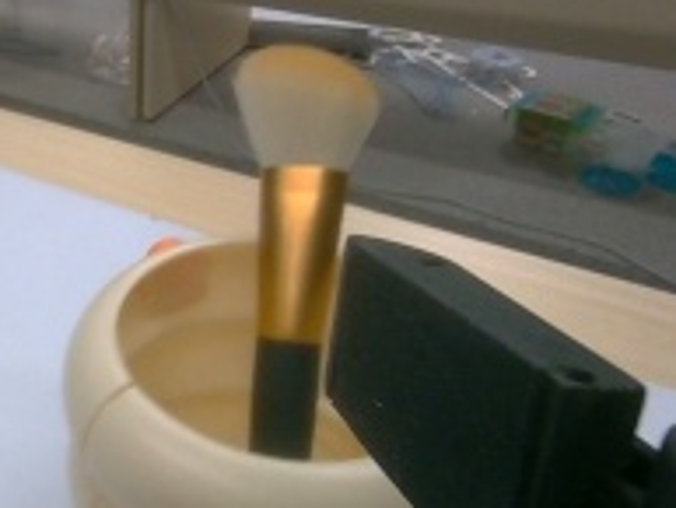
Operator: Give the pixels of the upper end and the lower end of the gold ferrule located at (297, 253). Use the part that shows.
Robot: (303, 165) and (290, 341)
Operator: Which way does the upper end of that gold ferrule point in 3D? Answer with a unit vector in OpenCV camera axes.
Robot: [0.08, -1.00, 0.01]
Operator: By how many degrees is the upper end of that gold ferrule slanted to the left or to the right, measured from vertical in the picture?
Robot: Right by 4 degrees.
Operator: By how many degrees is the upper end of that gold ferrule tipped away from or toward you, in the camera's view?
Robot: 0 degrees.
